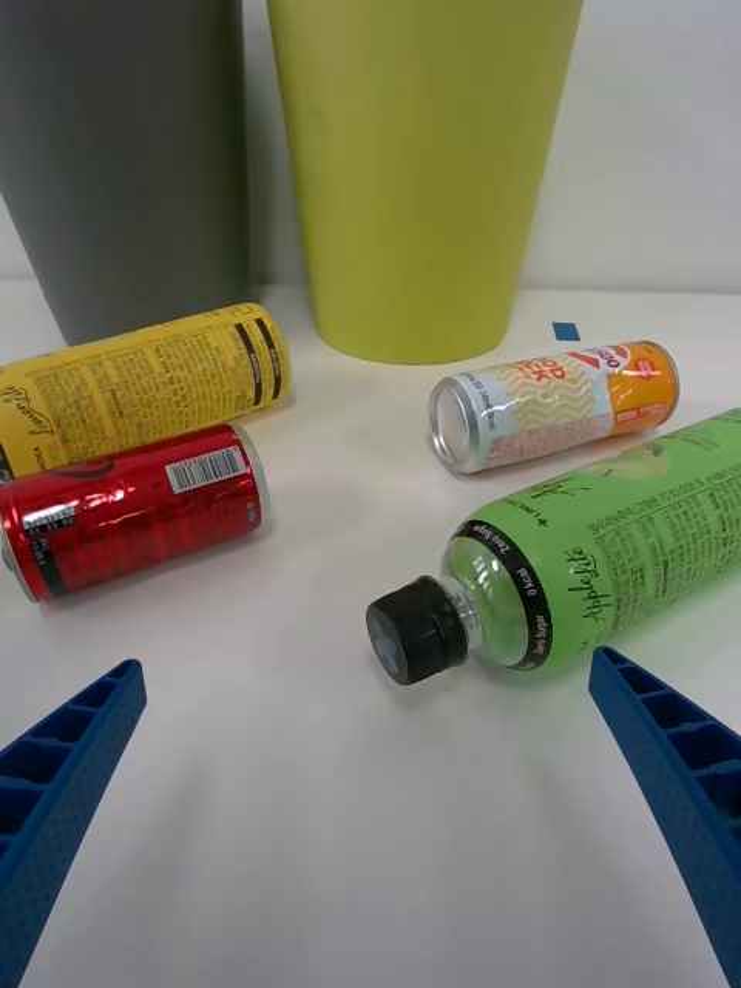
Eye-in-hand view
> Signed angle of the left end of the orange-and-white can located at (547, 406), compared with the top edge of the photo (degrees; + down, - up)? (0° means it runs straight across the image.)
15
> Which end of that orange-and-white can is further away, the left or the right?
The right end.
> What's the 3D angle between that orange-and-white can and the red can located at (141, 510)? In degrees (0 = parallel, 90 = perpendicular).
8°.
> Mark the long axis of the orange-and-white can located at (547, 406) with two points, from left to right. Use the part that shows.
(432, 438) and (677, 371)
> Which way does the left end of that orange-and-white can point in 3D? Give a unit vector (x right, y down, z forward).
(-0.93, 0.27, -0.26)
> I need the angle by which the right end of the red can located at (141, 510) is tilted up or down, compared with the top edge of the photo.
18° up.
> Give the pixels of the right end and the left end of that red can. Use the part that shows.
(263, 470) and (3, 555)
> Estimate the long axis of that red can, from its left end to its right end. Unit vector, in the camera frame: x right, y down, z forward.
(0.87, -0.32, 0.39)
